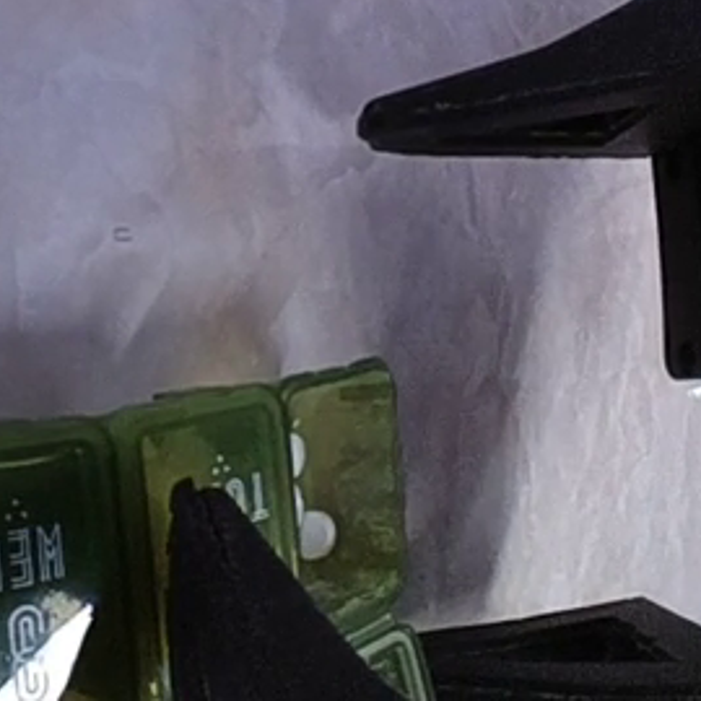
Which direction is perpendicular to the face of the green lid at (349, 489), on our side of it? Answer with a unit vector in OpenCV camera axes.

(0.74, -0.05, -0.67)

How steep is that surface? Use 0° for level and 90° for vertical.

4 degrees

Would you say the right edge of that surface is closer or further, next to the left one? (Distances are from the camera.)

further

